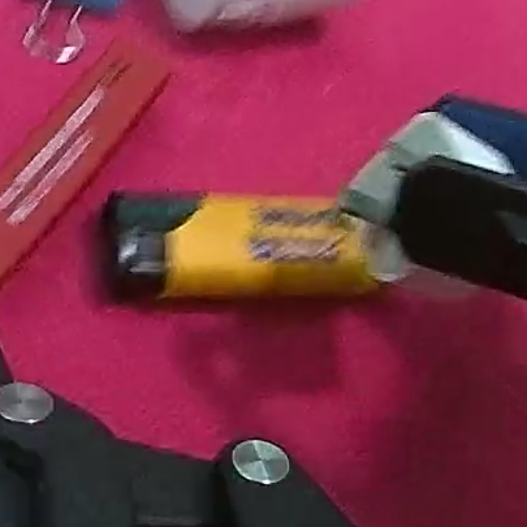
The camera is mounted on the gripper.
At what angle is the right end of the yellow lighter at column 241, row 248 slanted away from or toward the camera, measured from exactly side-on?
30° away.
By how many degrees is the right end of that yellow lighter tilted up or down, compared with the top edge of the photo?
0°.
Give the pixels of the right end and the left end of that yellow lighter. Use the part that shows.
column 380, row 246 and column 100, row 246
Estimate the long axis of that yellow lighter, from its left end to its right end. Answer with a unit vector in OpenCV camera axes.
(0.86, 0.02, 0.51)
